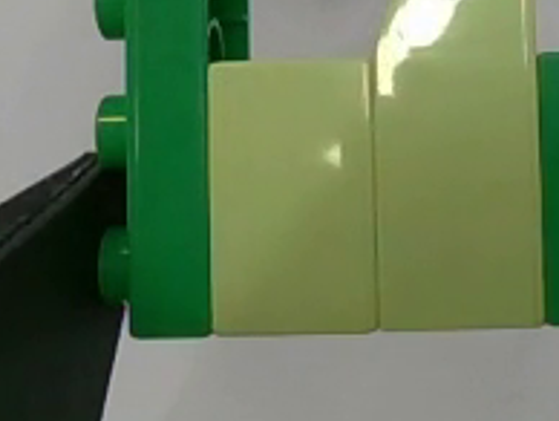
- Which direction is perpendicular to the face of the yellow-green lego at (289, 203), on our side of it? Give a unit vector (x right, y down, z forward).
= [-0.19, -0.01, -0.98]
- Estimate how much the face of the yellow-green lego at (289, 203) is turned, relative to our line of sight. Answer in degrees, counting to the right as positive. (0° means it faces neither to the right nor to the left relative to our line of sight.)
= -10
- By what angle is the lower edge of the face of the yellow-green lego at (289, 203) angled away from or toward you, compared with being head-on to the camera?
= 1 degree toward
